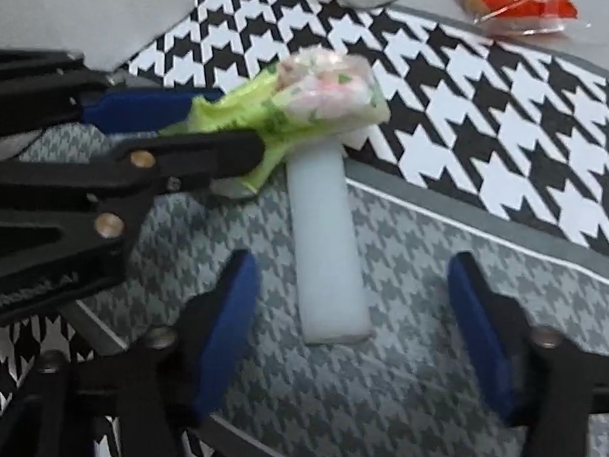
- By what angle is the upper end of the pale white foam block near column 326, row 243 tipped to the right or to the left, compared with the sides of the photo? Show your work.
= Ends: upper column 311, row 143; lower column 342, row 343
Result: 9 deg to the left
